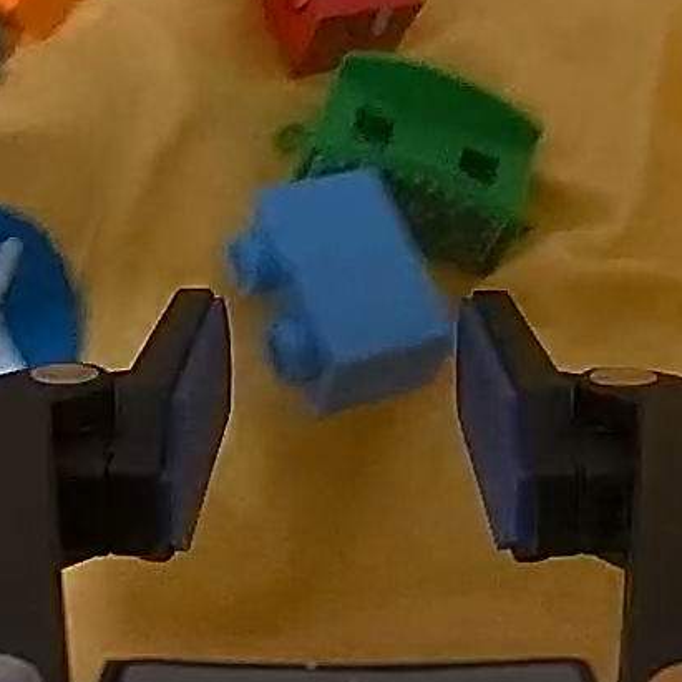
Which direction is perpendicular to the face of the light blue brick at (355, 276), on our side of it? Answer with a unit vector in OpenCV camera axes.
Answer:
[0.15, -0.42, -0.90]
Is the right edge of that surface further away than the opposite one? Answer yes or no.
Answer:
Yes.
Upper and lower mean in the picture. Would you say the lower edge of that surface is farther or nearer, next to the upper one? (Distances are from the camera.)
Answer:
Nearer.
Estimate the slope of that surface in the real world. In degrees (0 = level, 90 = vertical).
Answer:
4°.
